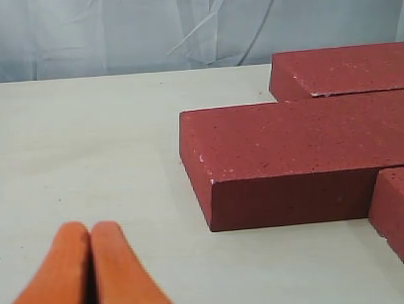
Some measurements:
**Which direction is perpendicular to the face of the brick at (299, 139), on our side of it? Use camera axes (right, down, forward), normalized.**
(0.03, -0.85, -0.53)

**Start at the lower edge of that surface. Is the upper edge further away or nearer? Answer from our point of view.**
Further away.

